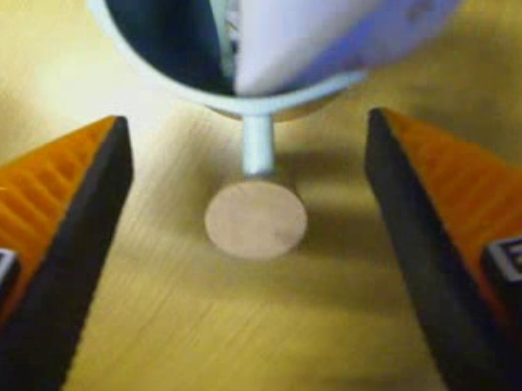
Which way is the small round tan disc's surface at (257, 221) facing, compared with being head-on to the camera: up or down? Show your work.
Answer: Normal (right, down, forward): [-0.04, 0.20, -0.98]
Result: down
